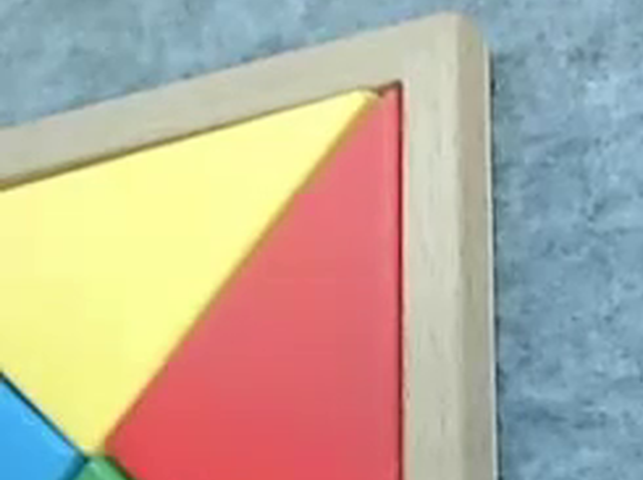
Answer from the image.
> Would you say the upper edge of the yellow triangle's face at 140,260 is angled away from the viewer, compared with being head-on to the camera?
Yes
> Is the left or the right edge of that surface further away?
The left edge
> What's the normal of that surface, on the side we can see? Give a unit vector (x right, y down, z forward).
[-0.59, -0.39, -0.70]
